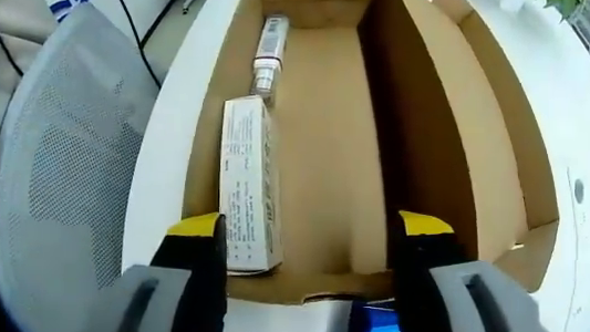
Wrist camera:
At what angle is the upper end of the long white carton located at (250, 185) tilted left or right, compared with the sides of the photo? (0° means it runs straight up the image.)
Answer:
2 degrees left
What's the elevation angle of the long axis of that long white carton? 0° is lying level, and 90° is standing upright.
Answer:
2 degrees
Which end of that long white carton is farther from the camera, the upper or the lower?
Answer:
upper
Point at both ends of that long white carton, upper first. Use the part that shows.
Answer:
(249, 96) and (256, 273)
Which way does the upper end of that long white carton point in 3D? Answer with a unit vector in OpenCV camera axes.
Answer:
x=-0.09, y=-0.95, z=0.29
